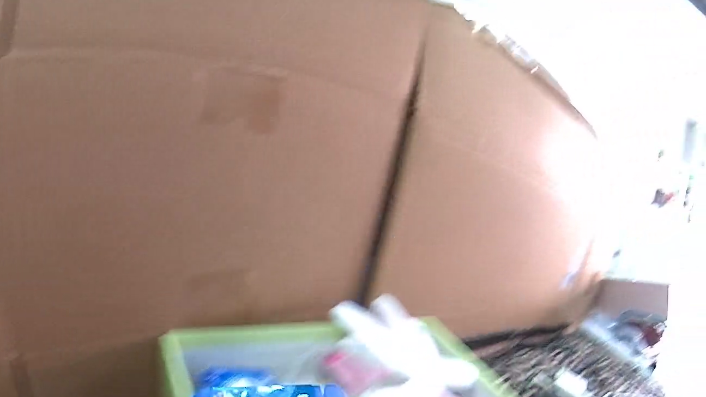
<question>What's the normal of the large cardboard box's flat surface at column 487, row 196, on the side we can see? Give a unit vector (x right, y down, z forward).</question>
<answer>[0.61, 0.23, -0.76]</answer>
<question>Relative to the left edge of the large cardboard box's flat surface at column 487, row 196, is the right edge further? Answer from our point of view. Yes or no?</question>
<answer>Yes</answer>
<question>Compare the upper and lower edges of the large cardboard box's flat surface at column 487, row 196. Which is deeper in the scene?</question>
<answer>The lower edge</answer>
